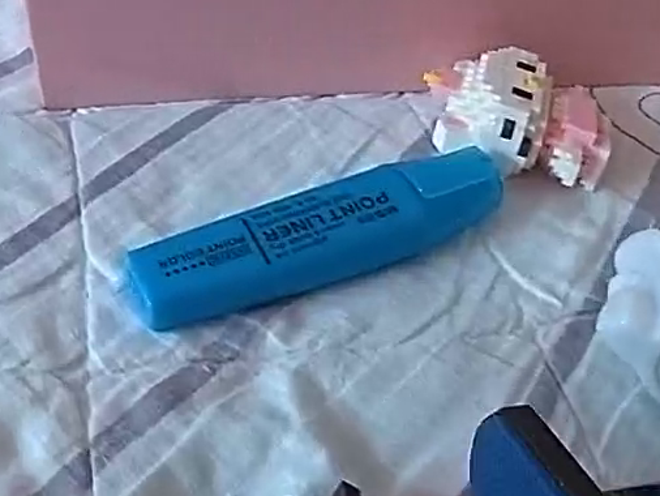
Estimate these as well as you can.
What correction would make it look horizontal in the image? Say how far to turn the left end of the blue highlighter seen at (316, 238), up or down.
turn it 20 degrees up
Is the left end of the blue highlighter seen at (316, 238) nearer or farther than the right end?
nearer
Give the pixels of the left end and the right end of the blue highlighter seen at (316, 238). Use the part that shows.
(129, 301) and (500, 170)
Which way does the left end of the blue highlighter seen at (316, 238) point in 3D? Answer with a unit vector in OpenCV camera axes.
x=-0.87, y=0.31, z=-0.37
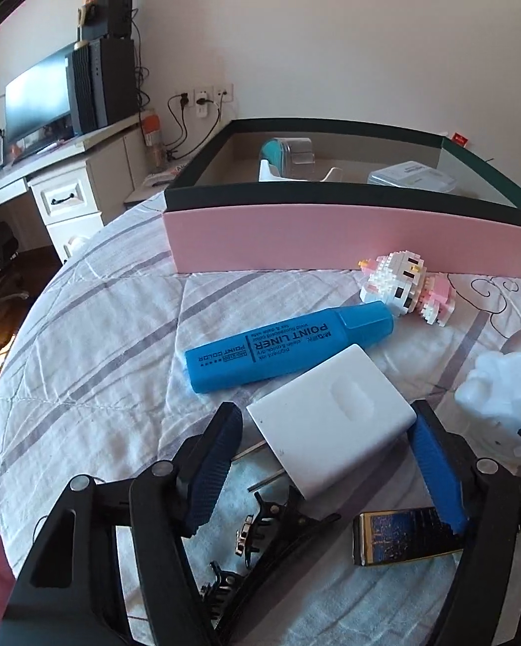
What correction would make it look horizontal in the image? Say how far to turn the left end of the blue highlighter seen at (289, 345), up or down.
turn it 18 degrees up
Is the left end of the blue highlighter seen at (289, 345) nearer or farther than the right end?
nearer
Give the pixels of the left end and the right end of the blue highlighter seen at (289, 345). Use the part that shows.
(187, 377) and (391, 312)
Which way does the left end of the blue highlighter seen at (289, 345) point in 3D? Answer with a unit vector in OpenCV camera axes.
x=-0.95, y=0.28, z=-0.12
